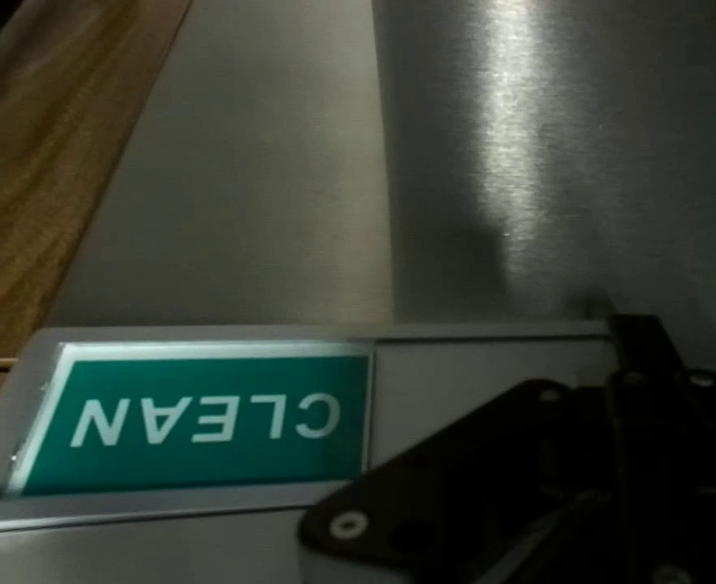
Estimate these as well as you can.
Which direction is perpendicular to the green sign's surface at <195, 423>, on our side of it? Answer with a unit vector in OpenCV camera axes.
[-0.08, -0.62, -0.78]
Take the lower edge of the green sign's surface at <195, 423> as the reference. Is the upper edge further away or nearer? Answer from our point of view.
further away
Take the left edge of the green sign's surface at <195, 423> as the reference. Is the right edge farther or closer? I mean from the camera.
closer
